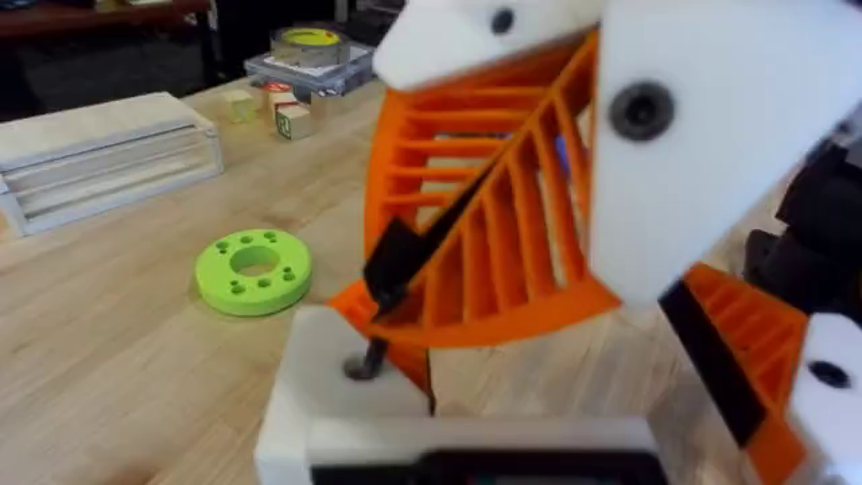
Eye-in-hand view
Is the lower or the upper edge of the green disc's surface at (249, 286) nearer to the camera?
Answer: The lower edge.
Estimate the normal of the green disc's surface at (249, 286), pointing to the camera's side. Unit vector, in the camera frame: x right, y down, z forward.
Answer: (0.11, -0.77, -0.63)
